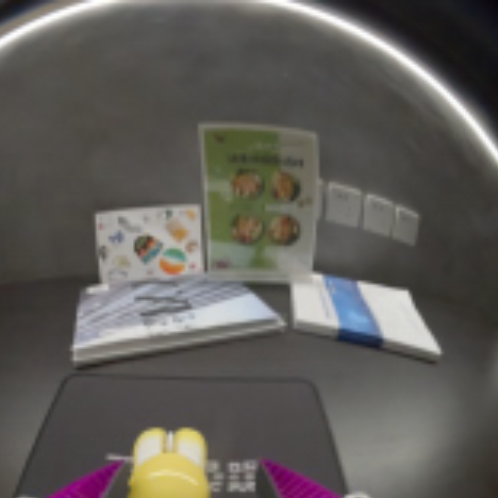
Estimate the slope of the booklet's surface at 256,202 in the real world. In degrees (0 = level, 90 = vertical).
90°.
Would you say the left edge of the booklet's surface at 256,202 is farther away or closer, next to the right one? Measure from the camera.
Closer.
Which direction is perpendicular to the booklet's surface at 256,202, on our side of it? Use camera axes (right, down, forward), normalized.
(0.13, 0.27, -0.95)
